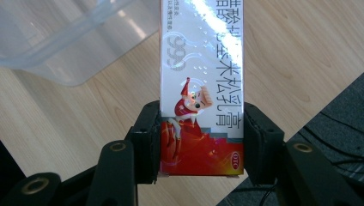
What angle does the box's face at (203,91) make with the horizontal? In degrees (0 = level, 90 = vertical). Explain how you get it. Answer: Normal (right, down, forward): x=-0.04, y=-0.06, z=-1.00
Up: x=0.08, y=-0.14, z=-0.99
Result: 8°
